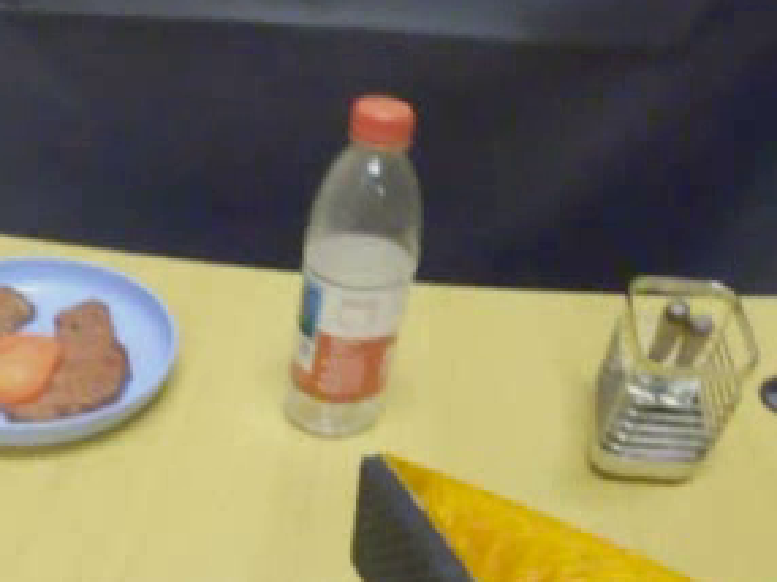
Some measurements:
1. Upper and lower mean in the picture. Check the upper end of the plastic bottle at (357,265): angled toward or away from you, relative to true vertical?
away
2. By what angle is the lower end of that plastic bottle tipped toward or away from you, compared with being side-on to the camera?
away by 25°
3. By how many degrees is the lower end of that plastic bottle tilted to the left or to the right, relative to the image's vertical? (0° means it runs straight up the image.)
left by 10°
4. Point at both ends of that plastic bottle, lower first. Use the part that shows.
(325,434) and (381,95)
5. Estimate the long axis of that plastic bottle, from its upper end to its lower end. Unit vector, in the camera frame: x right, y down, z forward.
[-0.14, 0.89, 0.43]
